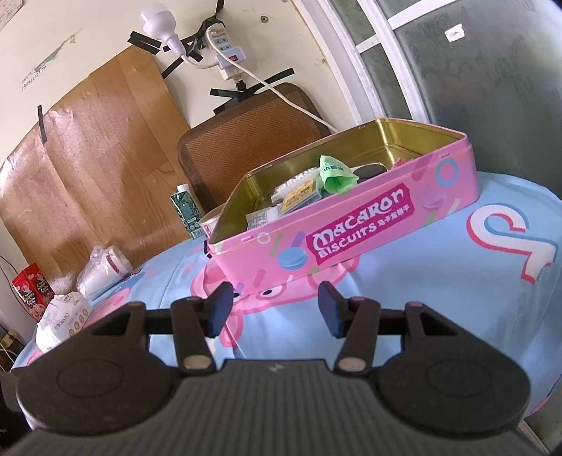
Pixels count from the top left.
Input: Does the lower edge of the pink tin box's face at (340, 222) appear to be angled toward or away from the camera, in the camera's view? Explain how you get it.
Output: Normal (right, down, forward): (-0.03, 0.44, -0.90)
Result: away
